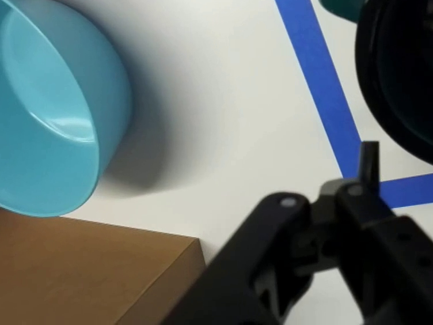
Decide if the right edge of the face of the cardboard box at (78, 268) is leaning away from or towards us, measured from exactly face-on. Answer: towards
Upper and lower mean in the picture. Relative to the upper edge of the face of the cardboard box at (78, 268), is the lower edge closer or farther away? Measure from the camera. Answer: closer
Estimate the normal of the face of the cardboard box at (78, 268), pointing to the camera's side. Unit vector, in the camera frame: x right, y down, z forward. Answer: (-0.16, -0.88, -0.45)
